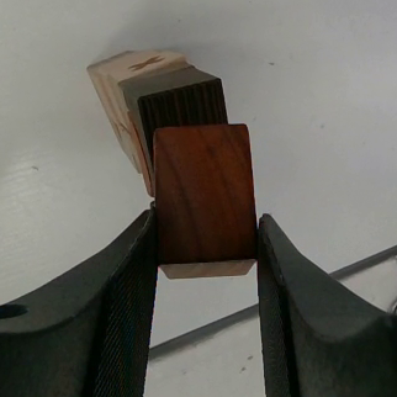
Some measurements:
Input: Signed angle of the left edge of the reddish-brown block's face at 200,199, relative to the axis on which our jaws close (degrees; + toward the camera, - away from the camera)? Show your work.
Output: Normal (right, down, forward): [0.01, -0.12, -0.99]
Line between the fingertips: [1.00, 0.01, -0.07]
Result: 4
